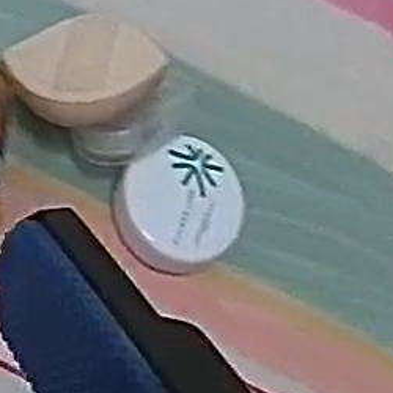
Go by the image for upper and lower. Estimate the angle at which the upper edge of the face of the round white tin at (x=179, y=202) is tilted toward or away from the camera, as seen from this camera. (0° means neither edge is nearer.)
27° away from the camera
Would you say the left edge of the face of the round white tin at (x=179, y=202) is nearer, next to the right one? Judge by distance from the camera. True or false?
True
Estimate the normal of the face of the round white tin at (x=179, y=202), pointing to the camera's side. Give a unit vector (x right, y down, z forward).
x=0.43, y=-0.41, z=-0.80
